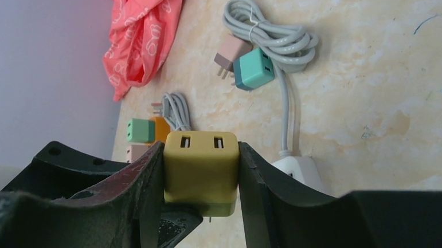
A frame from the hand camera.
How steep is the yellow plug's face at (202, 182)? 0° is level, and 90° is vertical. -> 60°
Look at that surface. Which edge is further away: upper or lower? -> Lower
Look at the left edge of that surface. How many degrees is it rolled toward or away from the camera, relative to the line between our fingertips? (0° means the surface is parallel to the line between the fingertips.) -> Toward by 1°
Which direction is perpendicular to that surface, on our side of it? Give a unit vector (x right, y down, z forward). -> [0.05, 0.42, -0.91]
